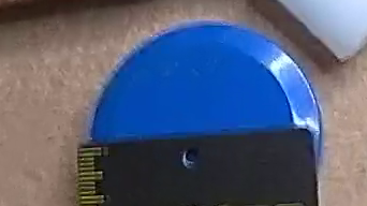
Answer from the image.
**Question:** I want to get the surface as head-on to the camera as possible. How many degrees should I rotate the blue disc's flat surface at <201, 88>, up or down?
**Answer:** Turn it down by 18°.

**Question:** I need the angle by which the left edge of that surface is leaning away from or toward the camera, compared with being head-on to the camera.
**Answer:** Away by 15°.

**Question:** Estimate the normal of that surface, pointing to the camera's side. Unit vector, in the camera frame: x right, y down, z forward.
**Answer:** (-0.27, -0.28, -0.92)

